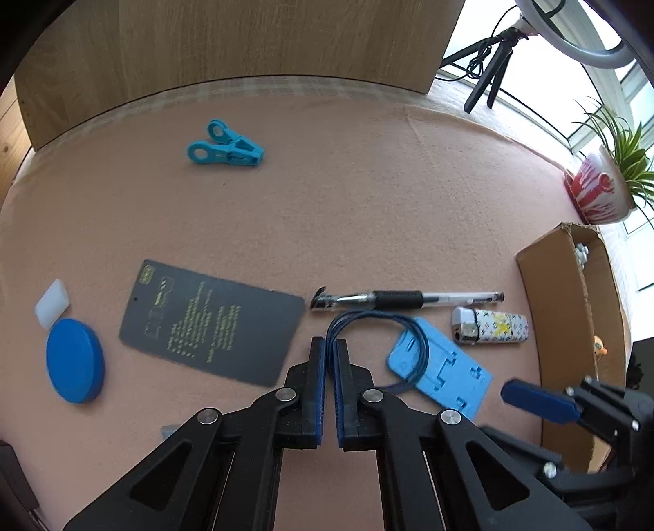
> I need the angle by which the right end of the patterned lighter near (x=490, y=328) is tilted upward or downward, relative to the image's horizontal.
2° down.
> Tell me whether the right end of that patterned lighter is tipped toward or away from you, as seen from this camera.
Away.
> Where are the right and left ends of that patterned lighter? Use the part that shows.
(x=529, y=328) and (x=450, y=326)
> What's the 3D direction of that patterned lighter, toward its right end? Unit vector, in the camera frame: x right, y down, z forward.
x=0.98, y=0.14, z=0.16
